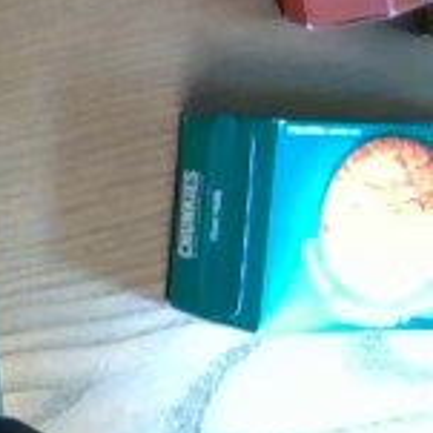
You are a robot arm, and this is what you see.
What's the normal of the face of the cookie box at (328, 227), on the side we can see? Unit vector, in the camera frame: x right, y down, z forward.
x=0.71, y=0.16, z=-0.68

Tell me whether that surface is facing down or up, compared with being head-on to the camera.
Down.

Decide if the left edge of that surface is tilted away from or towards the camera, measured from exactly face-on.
Towards.

